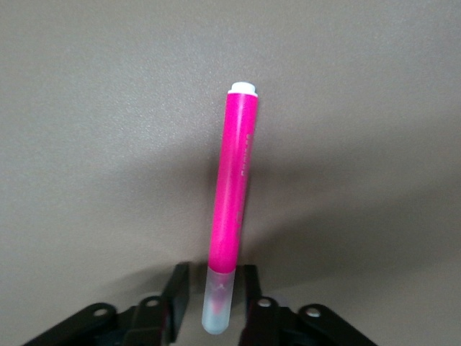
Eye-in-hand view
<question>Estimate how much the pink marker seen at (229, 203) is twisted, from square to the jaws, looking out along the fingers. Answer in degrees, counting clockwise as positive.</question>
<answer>8</answer>
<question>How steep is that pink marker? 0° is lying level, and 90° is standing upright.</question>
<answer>2°</answer>
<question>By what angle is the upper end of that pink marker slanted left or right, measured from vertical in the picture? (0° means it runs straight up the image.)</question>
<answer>Right by 7°</answer>
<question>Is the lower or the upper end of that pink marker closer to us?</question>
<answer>Upper</answer>
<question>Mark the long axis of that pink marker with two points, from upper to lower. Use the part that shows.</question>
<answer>(244, 82) and (213, 334)</answer>
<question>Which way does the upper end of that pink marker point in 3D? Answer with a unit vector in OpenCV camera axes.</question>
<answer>x=0.12, y=-0.98, z=-0.16</answer>
